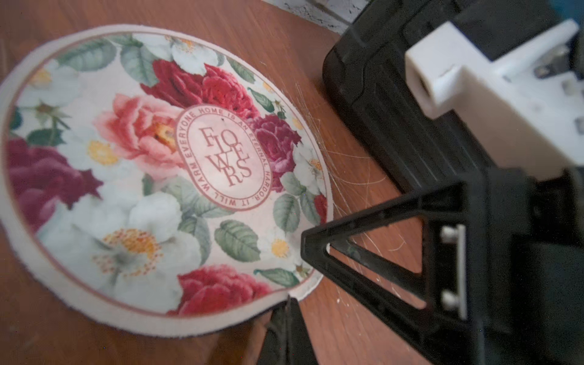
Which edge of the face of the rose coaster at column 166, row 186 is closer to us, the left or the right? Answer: left
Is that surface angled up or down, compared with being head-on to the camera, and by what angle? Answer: 24° up
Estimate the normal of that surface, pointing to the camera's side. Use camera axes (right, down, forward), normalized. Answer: x=0.59, y=-0.41, z=-0.69
